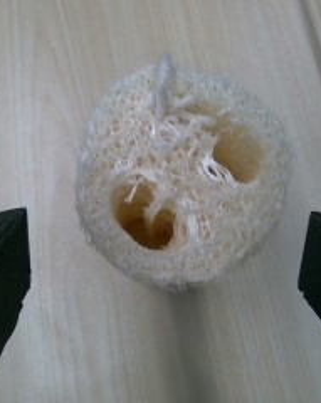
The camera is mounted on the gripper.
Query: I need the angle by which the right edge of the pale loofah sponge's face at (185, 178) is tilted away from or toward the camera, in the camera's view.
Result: 7° away
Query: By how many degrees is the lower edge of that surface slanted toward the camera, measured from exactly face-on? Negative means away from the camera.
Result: 4
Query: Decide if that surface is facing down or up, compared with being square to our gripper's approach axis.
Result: up
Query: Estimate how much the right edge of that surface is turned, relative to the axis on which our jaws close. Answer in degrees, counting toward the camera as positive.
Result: 3
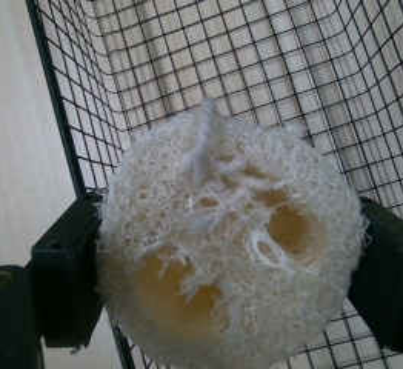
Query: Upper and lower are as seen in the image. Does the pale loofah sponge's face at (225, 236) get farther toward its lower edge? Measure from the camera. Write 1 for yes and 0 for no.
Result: 1
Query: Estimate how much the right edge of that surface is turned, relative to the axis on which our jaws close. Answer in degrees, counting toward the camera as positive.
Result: 2
